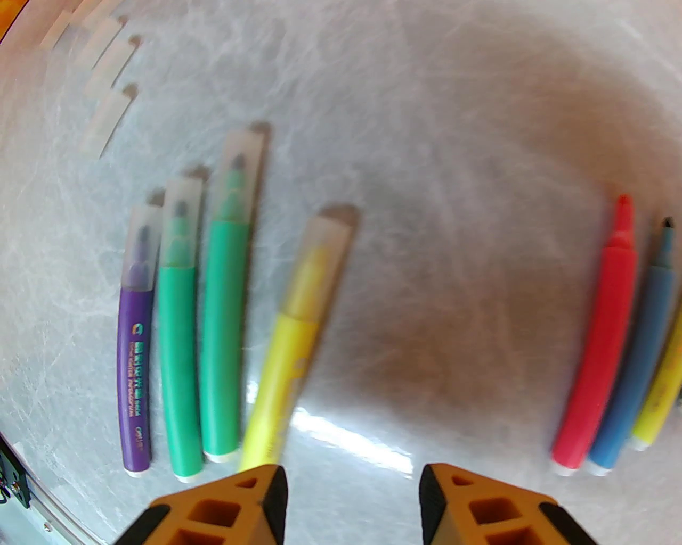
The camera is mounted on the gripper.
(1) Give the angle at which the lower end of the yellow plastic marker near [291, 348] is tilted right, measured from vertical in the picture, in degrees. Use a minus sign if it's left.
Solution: -17
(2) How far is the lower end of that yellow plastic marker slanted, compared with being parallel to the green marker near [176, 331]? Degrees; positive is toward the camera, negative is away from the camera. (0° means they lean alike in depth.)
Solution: -2
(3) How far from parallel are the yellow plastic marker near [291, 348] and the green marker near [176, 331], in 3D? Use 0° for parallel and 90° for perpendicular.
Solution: 15°
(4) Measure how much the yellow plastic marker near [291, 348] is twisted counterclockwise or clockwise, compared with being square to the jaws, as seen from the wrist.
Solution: 20° clockwise
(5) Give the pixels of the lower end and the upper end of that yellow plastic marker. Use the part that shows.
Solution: [254, 475] and [332, 219]
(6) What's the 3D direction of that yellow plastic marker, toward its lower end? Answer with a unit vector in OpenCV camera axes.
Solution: [-0.31, 0.95, -0.03]
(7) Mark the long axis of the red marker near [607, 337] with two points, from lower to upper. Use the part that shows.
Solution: [560, 474] and [624, 194]
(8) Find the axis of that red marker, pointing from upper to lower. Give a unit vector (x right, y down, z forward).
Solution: [-0.19, 0.98, 0.02]
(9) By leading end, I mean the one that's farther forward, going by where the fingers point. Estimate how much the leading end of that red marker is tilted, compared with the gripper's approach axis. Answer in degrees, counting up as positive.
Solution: 67
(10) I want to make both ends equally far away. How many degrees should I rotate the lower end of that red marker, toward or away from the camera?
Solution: Turn it 2° toward the camera
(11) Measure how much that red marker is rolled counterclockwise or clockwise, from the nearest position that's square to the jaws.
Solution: 13° clockwise
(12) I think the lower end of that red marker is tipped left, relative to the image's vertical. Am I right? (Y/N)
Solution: Y
